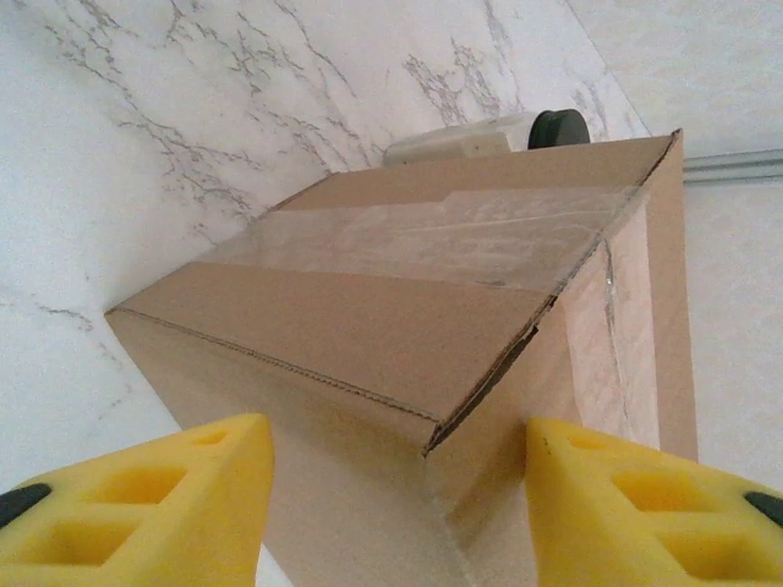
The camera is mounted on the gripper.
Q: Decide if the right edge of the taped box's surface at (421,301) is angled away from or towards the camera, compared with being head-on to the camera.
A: Towards the camera.
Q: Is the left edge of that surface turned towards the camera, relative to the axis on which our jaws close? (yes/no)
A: No.
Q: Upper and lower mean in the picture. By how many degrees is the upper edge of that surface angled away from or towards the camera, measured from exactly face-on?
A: Away from the camera by 58°.
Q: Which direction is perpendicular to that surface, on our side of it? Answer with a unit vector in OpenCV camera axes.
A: (-0.33, -0.82, -0.47)
